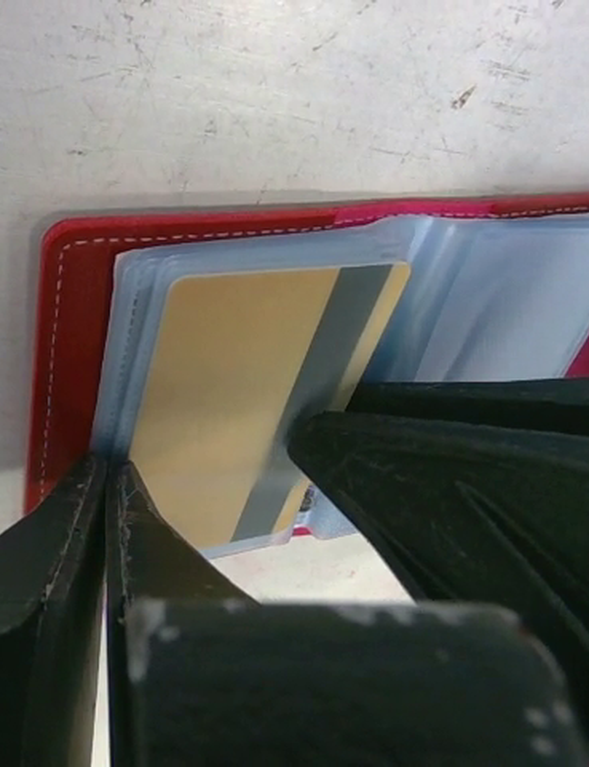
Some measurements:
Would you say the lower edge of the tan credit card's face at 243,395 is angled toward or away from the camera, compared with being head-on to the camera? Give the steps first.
Normal (right, down, forward): (0.50, 0.59, -0.63)
Result: away from the camera
